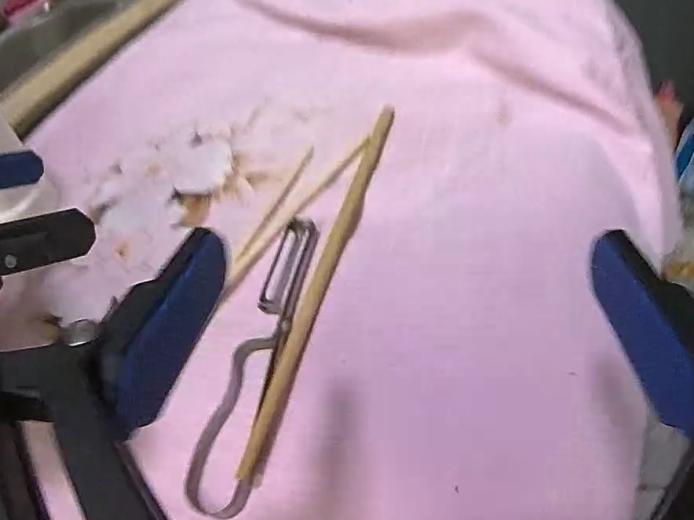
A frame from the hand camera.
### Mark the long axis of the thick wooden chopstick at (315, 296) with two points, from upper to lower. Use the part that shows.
(391, 107) and (241, 481)

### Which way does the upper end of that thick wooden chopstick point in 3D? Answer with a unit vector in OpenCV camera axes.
x=0.29, y=-0.77, z=0.57

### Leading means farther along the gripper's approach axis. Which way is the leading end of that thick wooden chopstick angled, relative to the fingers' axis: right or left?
Right

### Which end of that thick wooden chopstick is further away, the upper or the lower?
The upper end

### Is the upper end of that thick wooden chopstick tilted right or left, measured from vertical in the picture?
Right

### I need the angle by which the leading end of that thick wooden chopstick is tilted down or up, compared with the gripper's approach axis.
Up by 18 deg

